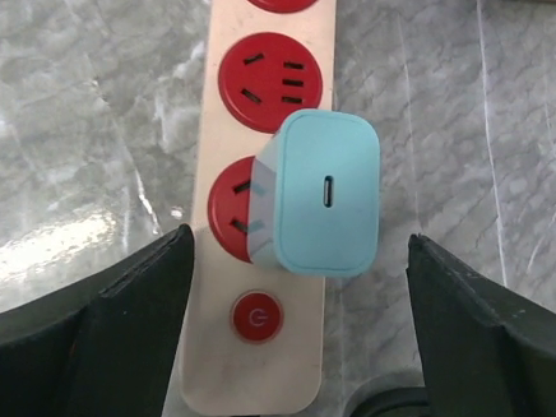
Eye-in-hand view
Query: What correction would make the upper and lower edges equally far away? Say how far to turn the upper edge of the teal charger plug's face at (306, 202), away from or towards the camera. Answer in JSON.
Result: {"turn": "towards", "degrees": 6}
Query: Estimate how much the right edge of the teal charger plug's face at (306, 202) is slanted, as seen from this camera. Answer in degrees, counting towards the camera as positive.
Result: -11
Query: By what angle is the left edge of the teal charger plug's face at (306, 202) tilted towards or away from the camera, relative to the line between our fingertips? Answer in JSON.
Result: {"direction": "towards", "degrees": 13}
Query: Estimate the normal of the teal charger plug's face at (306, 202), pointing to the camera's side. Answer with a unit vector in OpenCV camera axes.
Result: (0.13, -0.10, -0.99)
